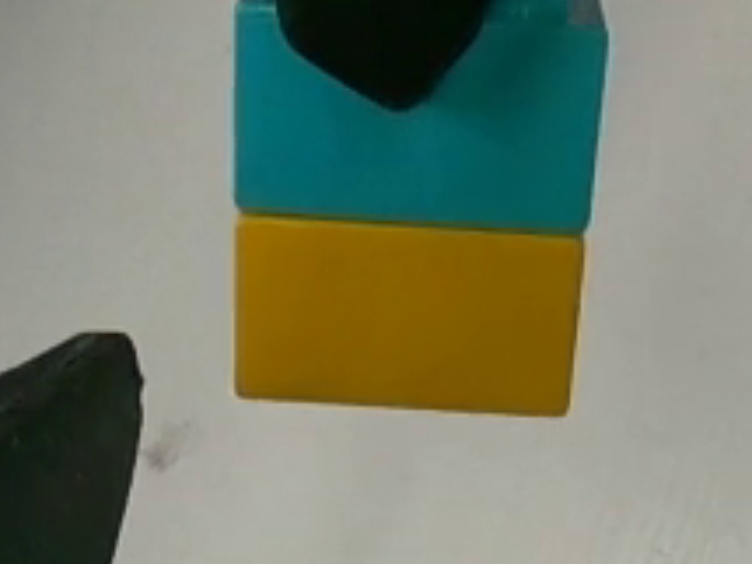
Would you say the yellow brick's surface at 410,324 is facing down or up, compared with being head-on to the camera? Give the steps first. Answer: Normal (right, down, forward): x=-0.10, y=0.39, z=-0.91
Result: down
